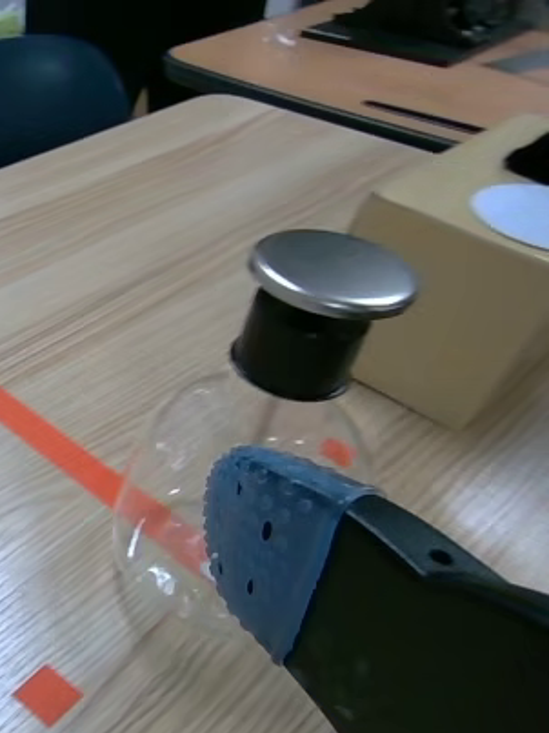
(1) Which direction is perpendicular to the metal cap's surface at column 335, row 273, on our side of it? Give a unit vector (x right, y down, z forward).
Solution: (0.27, -0.77, -0.59)
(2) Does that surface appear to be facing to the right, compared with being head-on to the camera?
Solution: yes
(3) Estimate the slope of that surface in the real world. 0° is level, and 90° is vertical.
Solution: 2°
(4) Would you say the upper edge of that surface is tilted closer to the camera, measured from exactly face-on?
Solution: no
